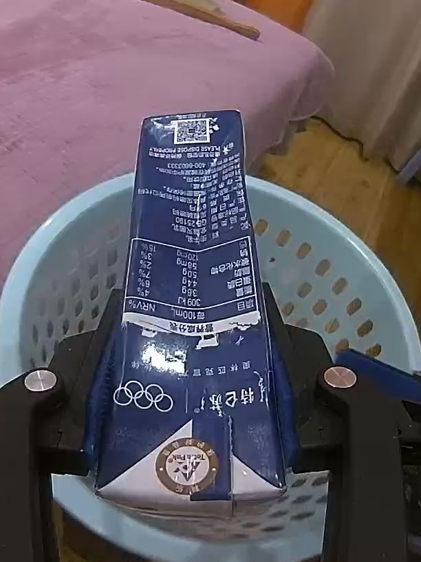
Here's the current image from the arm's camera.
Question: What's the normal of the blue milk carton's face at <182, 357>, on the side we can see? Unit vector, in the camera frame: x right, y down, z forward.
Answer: (0.00, -0.56, -0.83)

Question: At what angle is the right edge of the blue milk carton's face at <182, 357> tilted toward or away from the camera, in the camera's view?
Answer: 3° toward the camera.

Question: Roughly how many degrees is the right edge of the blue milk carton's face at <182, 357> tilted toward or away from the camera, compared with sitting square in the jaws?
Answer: 3° toward the camera.

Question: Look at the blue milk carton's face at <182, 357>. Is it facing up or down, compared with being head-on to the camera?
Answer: Up.

